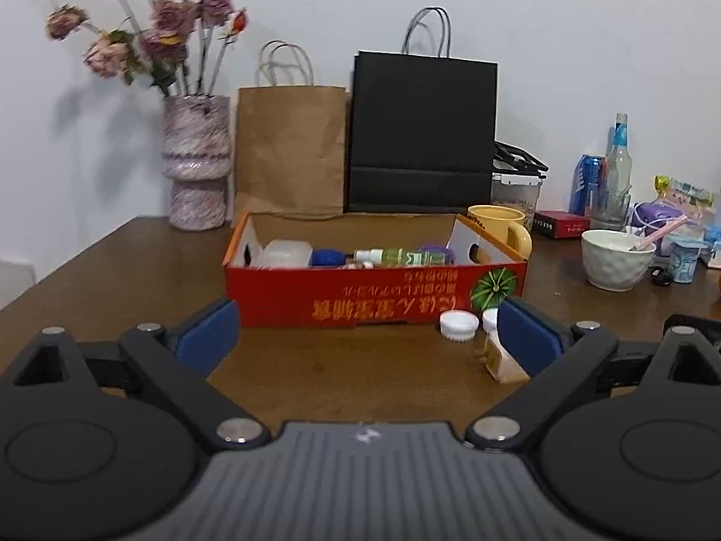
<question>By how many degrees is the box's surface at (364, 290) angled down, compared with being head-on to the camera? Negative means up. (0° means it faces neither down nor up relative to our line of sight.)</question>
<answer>26</answer>
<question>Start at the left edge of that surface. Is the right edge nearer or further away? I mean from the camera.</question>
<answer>Further away.</answer>
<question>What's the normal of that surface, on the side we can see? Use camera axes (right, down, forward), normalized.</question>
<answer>(0.16, 0.40, -0.90)</answer>
